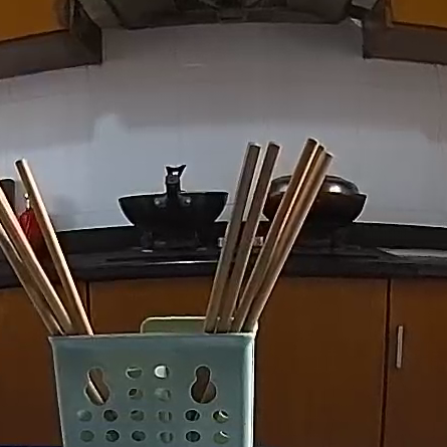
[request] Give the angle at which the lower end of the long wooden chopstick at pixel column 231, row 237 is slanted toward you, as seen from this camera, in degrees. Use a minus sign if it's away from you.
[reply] -25
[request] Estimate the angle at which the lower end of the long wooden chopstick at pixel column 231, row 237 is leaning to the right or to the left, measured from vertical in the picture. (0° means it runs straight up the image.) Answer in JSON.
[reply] {"direction": "left", "degrees": 14}
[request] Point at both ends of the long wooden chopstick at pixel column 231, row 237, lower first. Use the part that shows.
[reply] column 208, row 331 and column 255, row 143
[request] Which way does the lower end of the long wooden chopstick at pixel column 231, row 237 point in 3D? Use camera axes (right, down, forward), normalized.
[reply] (-0.21, 0.90, 0.39)
